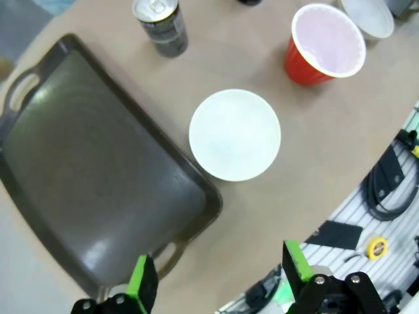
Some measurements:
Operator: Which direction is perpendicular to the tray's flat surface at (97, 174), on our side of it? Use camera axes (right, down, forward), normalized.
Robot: (0.00, 0.01, -1.00)
